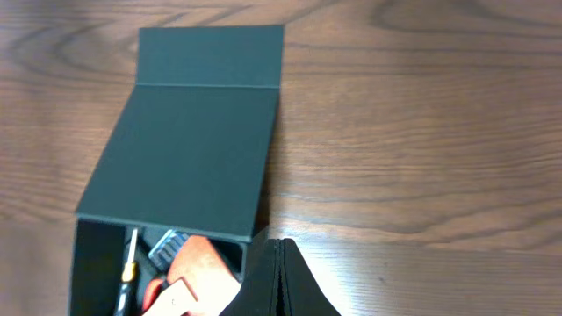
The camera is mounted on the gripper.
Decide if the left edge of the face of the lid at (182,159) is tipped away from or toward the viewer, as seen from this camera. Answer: Away.
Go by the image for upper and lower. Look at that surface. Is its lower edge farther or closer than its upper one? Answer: Closer.
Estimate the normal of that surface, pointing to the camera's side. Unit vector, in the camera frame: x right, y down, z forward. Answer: [-0.14, -0.45, -0.88]
